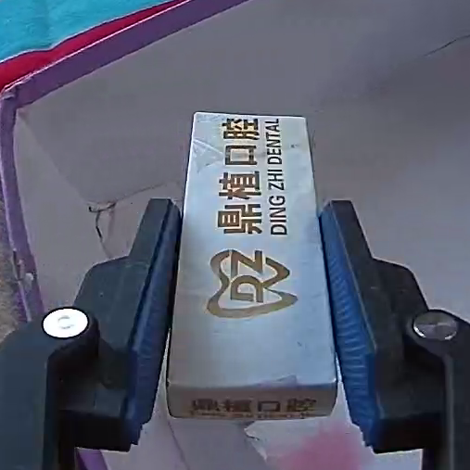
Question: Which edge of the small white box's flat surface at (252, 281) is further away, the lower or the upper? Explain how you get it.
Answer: Normal (right, down, forward): x=0.05, y=-0.57, z=-0.82
Result: upper

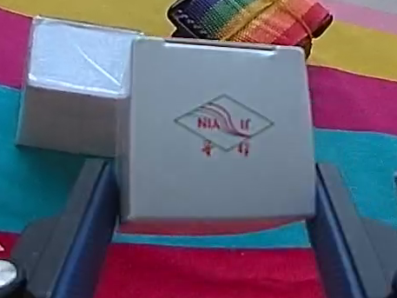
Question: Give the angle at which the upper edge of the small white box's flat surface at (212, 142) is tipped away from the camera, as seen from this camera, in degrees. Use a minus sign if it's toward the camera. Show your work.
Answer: Normal (right, down, forward): x=0.16, y=-0.15, z=-0.98
Result: 9

